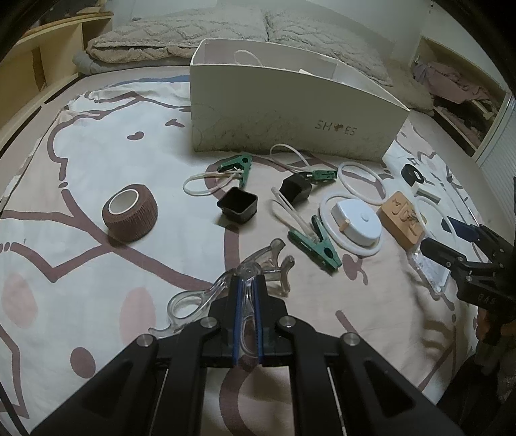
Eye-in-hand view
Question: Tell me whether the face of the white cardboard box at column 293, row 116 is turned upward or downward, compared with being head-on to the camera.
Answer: downward

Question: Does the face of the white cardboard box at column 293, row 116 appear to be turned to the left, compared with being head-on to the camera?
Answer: no

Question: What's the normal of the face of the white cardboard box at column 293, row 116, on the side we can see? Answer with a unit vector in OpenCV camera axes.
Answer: x=0.15, y=0.83, z=-0.53

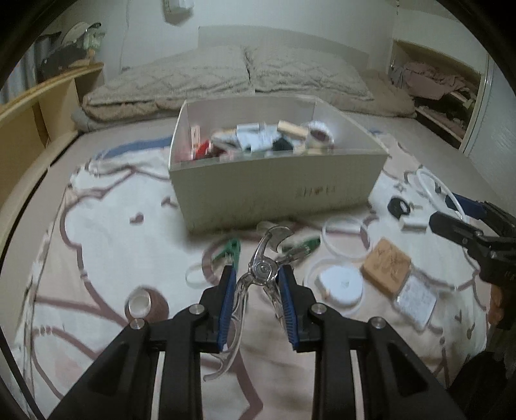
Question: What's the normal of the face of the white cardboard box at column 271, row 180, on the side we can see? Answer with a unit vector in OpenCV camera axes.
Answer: x=0.24, y=0.72, z=-0.65

